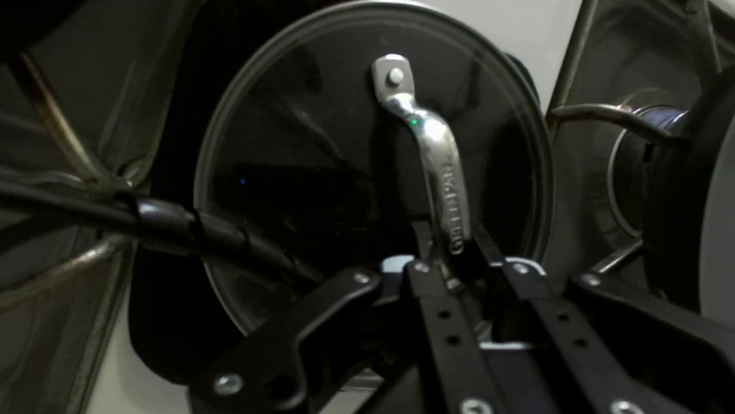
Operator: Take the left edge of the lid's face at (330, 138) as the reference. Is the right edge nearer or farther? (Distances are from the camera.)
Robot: Farther
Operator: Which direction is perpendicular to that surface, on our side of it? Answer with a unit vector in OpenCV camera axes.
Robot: [0.32, 0.11, -0.94]
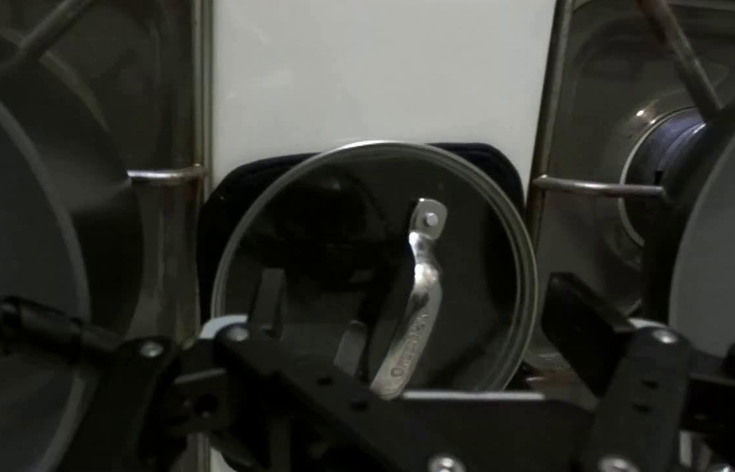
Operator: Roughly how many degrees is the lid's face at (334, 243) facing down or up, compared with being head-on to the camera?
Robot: Down by 14°
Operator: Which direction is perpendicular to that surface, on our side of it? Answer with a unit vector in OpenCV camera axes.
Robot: [0.23, 0.22, -0.95]
